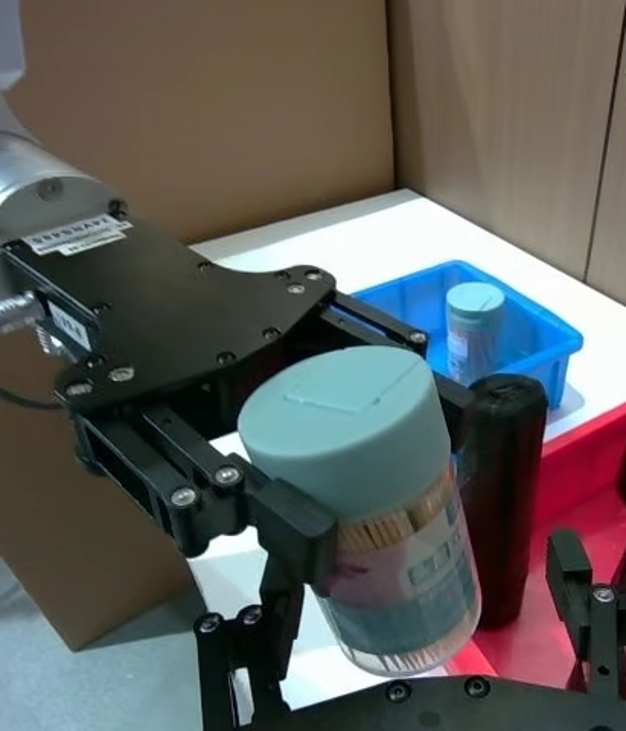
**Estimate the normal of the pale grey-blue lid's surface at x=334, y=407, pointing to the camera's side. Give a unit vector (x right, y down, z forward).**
[-0.31, -0.82, -0.48]

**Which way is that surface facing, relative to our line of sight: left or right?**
left

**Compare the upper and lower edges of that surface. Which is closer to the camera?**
the lower edge

